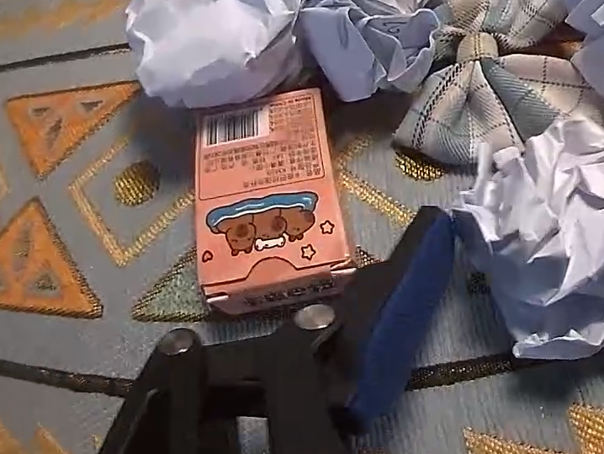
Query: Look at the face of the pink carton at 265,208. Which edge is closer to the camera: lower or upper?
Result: lower
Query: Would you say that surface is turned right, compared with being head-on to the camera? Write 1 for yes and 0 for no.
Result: 0
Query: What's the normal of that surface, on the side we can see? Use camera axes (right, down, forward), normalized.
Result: x=-0.22, y=-0.44, z=-0.87
